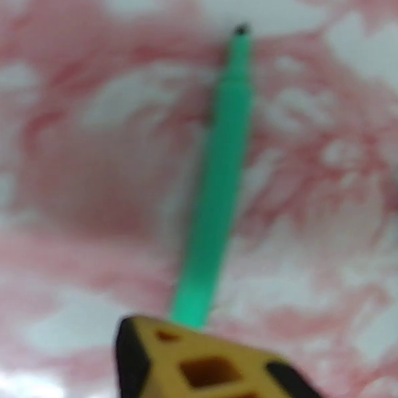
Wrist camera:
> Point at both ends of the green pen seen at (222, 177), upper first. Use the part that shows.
(239, 24) and (186, 325)
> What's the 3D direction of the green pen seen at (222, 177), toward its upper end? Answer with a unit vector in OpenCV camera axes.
(0.18, -0.98, -0.03)
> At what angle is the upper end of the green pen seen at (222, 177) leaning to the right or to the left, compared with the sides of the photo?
10 degrees to the right.
